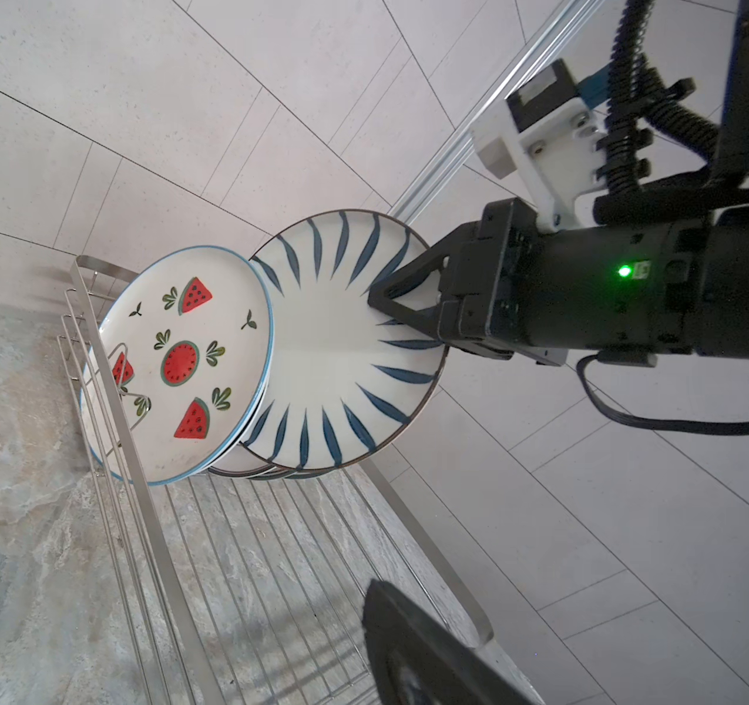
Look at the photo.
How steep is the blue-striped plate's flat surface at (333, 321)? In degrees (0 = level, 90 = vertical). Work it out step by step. Normal (right, down, forward): x=-0.34, y=-0.17, z=-0.92
Up: x=0.67, y=-0.72, z=-0.18
Result: 86 degrees
